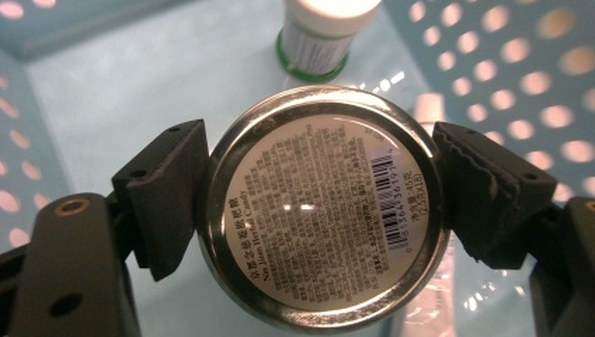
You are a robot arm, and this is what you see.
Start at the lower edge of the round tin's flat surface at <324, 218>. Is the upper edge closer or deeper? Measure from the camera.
Closer
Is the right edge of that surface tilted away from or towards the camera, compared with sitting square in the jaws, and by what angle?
3 degrees away
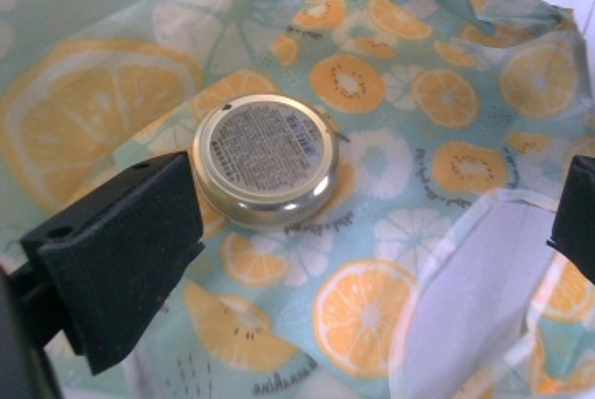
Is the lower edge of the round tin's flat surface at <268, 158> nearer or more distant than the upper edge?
Nearer
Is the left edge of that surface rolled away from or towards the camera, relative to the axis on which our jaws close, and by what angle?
11 degrees towards
